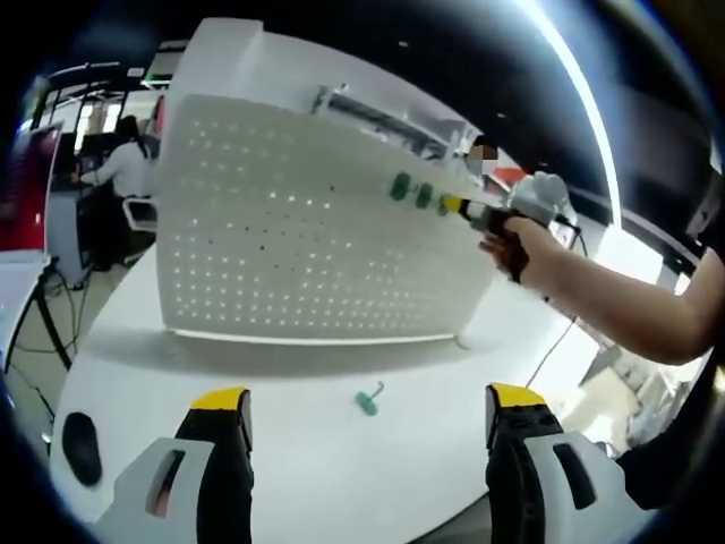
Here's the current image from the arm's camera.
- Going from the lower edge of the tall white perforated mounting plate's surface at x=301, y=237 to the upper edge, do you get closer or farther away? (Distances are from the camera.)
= Closer.
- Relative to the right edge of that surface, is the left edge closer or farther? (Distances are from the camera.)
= Closer.
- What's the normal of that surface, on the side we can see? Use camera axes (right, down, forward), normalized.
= x=0.37, y=0.46, z=-0.80
